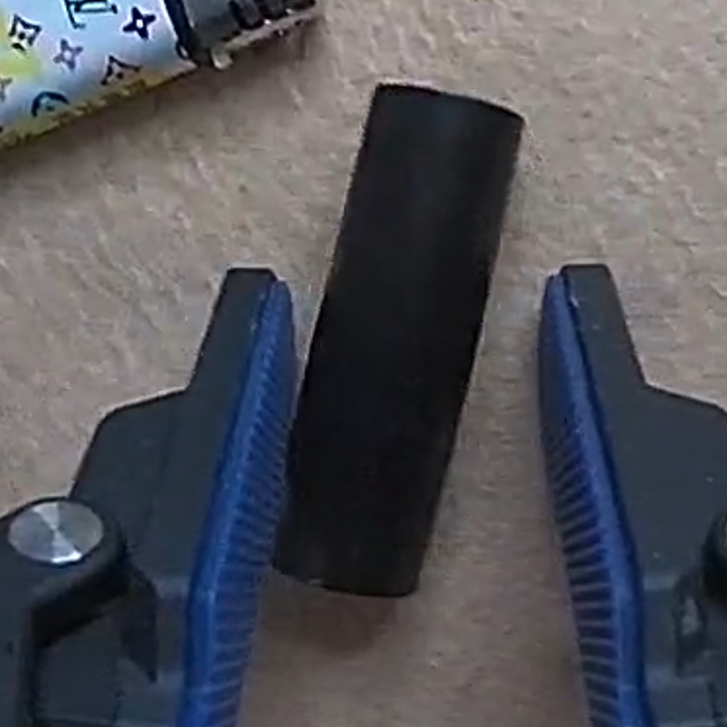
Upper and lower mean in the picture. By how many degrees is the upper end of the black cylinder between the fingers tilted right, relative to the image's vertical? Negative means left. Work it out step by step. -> Ends: upper x=443, y=90; lower x=338, y=592
Result: 12
